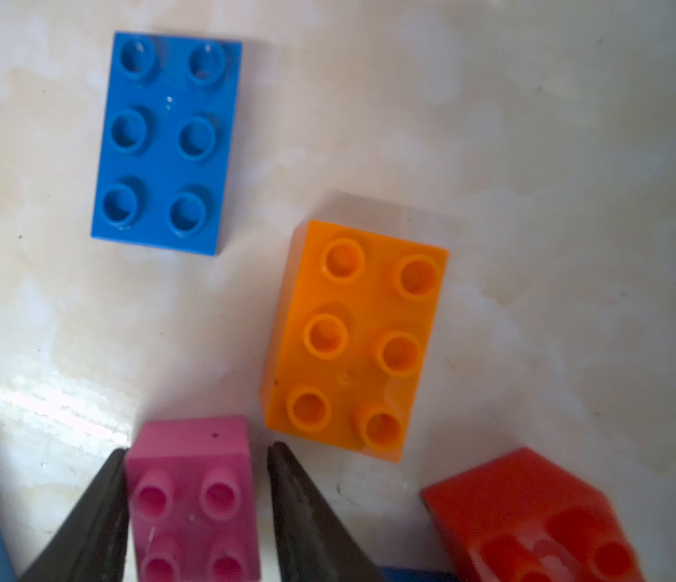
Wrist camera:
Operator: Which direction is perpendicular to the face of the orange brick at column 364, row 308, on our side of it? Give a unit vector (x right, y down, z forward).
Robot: [0.29, 0.04, -0.95]
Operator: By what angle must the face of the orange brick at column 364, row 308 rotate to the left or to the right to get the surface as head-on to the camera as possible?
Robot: turn it 21° left
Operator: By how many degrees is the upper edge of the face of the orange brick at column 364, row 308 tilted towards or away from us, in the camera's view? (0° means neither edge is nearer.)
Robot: 5° towards
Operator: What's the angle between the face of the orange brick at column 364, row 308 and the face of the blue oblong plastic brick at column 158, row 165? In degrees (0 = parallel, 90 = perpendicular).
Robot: 2°
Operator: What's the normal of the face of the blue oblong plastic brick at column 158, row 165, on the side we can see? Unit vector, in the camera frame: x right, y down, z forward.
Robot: [0.32, 0.04, -0.95]
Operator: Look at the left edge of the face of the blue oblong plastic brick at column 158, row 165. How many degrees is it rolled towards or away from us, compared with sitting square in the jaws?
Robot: 4° away
